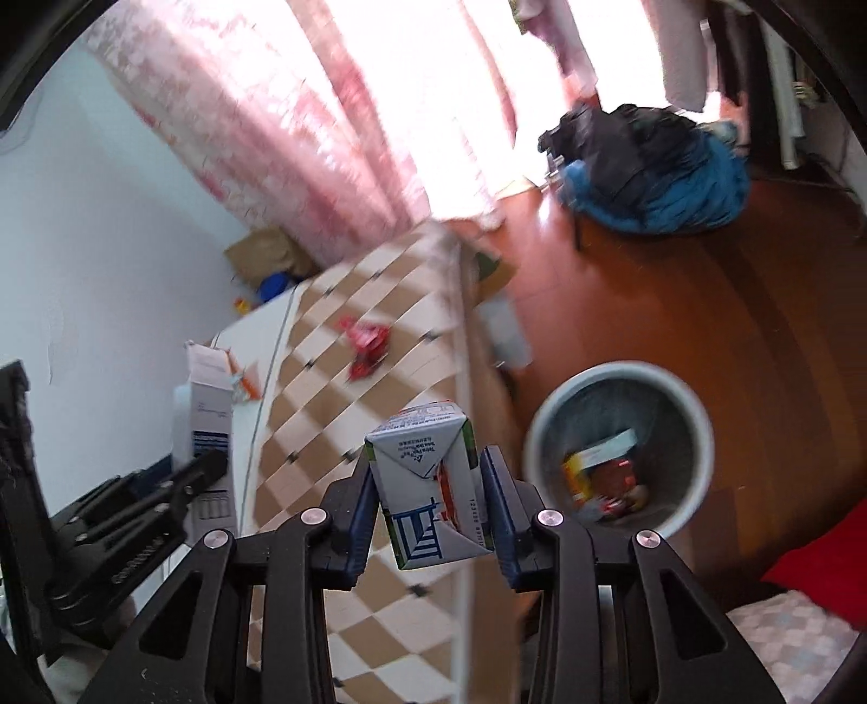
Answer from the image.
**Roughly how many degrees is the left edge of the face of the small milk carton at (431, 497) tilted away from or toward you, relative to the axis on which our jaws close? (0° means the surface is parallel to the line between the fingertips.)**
toward by 2 degrees

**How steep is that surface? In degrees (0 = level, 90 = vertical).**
35 degrees

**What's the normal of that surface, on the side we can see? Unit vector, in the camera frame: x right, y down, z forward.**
[0.04, -0.15, -0.99]

